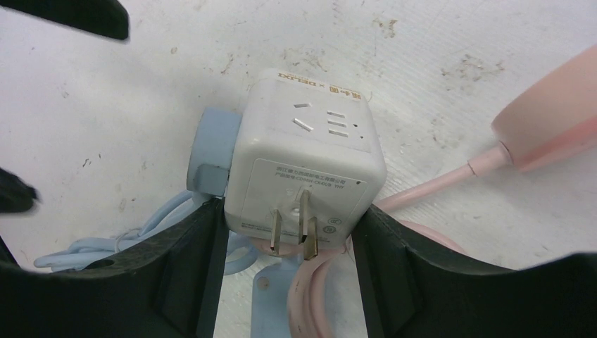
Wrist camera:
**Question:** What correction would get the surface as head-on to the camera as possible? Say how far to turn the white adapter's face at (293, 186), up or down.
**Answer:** Turn it 42° up.

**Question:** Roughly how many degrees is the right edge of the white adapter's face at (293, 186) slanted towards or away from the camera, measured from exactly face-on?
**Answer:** 2° towards the camera.

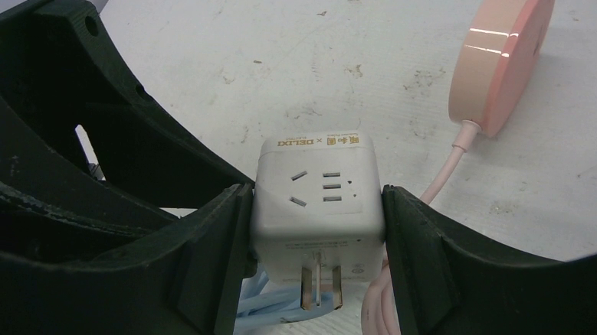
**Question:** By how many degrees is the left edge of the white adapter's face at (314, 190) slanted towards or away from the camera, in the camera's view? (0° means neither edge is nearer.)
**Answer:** 7° away from the camera.

